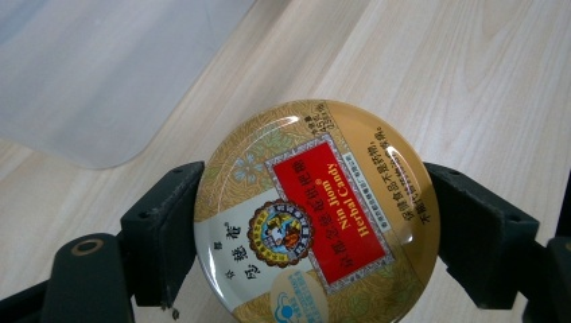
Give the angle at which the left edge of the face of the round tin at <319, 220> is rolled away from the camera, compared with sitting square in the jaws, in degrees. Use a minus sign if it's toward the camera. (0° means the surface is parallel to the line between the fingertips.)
-1
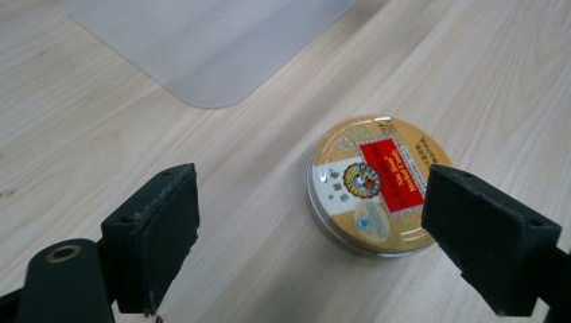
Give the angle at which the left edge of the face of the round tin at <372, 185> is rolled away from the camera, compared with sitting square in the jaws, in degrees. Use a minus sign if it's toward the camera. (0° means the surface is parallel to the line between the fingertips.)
-3
